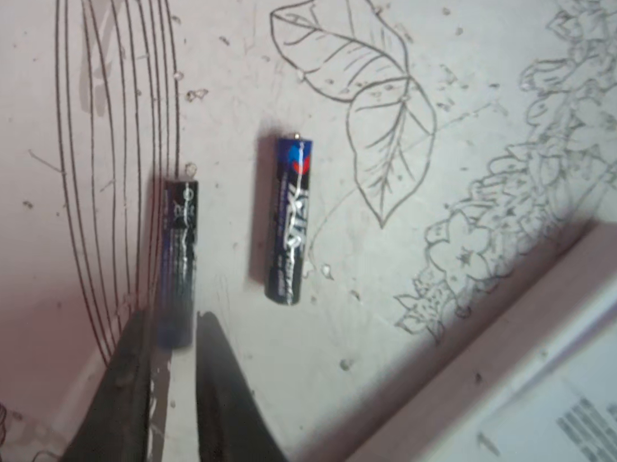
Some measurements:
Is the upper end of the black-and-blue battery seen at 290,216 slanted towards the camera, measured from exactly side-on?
Yes.
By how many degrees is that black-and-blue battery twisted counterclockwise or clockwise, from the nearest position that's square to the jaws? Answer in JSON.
{"direction": "clockwise", "degrees": 3}
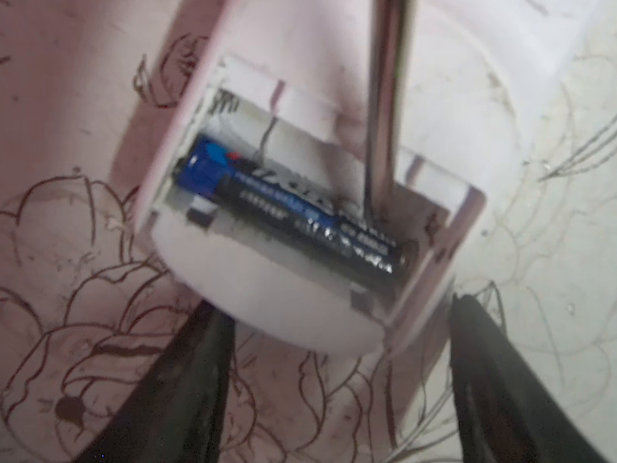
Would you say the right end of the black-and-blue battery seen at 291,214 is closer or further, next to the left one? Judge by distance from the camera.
Further.
